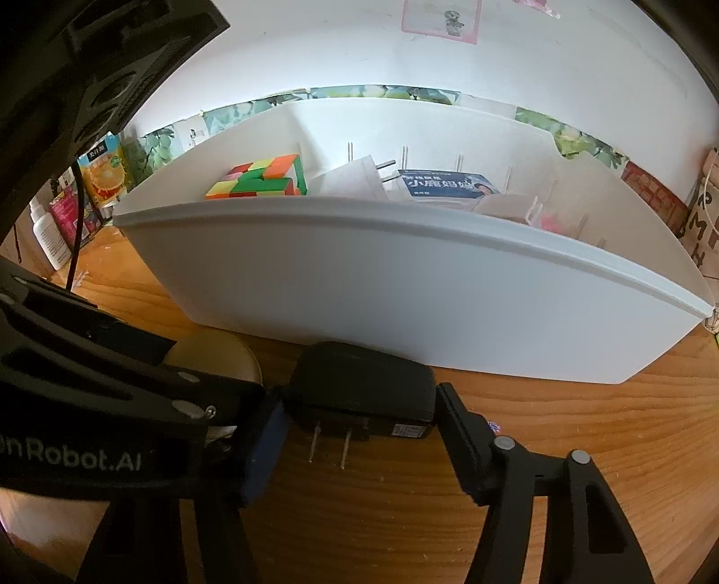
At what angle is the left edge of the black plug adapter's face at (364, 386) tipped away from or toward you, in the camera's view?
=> toward me by 4°
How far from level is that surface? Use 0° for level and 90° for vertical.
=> 6°
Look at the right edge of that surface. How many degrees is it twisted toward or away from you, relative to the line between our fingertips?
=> away from me by 3°
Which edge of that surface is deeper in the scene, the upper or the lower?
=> the upper edge
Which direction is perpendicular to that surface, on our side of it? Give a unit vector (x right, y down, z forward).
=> x=0.04, y=-0.74, z=-0.67
